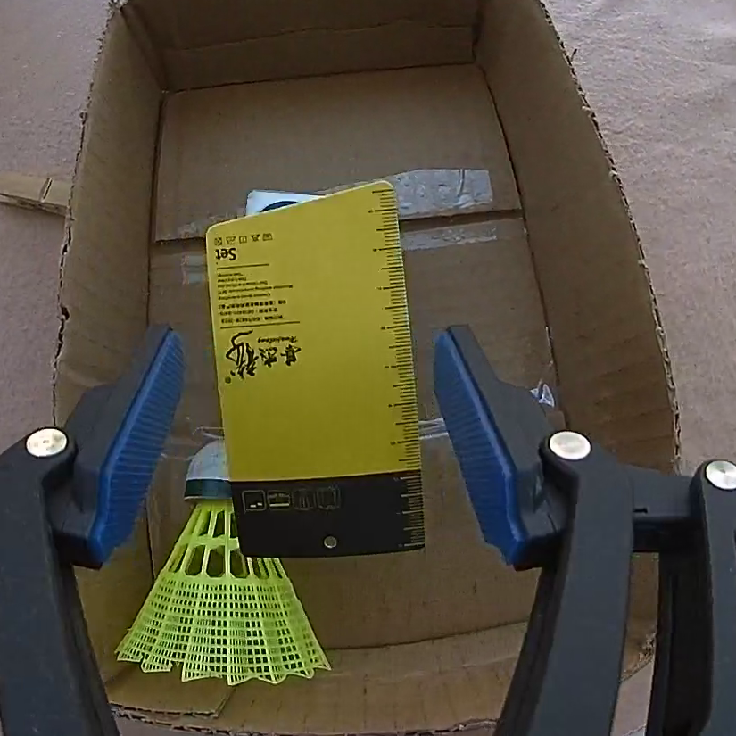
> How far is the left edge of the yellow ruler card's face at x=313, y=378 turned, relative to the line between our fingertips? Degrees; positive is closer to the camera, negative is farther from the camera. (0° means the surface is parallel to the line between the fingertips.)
-5
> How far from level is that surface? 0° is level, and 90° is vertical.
15°
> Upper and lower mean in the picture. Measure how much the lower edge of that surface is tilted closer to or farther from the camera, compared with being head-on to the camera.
farther from the camera by 7°
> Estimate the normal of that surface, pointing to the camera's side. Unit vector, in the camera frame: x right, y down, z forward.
(0.02, 0.10, -1.00)
